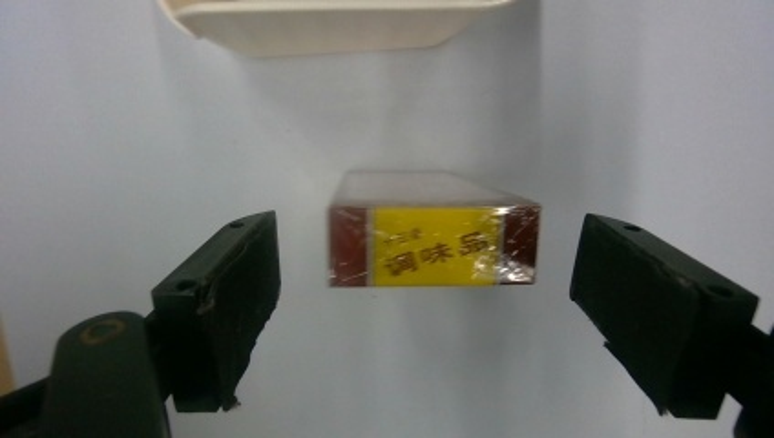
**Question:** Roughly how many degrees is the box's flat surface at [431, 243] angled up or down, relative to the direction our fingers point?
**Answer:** Up by 6 degrees.

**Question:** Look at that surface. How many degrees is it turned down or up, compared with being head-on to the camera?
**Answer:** Down by 16 degrees.

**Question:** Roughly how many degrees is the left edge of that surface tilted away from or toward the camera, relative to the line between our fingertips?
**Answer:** Toward the camera by 2 degrees.

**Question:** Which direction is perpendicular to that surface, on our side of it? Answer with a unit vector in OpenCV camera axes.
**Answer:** x=0.05, y=0.21, z=-0.98

